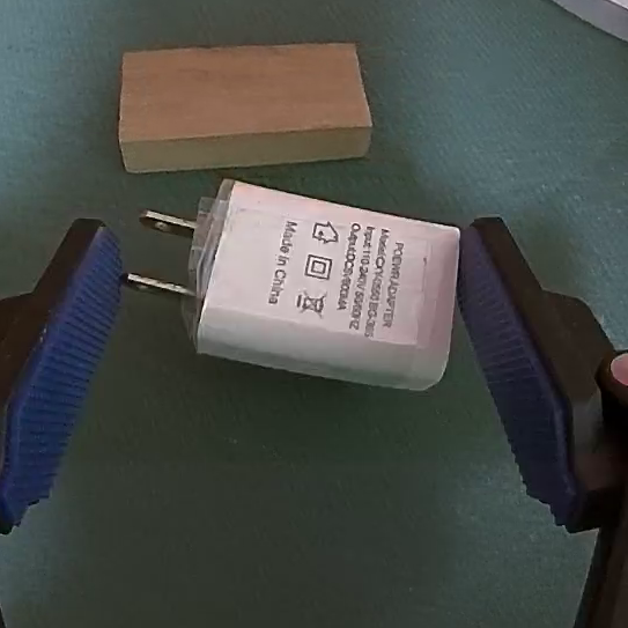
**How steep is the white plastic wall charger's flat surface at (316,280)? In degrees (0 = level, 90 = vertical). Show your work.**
Normal (right, down, forward): (0.11, -0.25, -0.96)
Up: (0.09, -0.37, -0.92)
Result: 8 degrees

